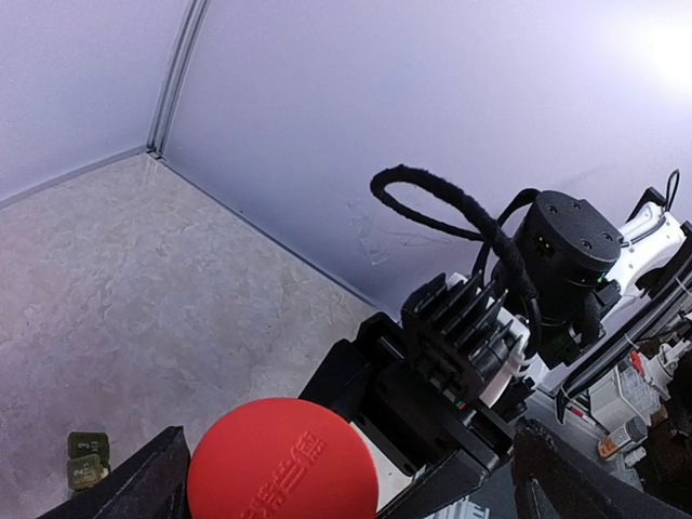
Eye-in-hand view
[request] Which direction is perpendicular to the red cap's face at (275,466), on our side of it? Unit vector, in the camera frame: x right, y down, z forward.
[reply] (0.23, -0.68, -0.70)
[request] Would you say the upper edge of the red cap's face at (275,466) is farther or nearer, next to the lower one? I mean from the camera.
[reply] farther
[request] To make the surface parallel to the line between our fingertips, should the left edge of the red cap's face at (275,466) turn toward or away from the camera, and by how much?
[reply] turn it 15 degrees away from the camera
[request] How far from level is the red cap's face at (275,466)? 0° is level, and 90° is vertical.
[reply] 15 degrees
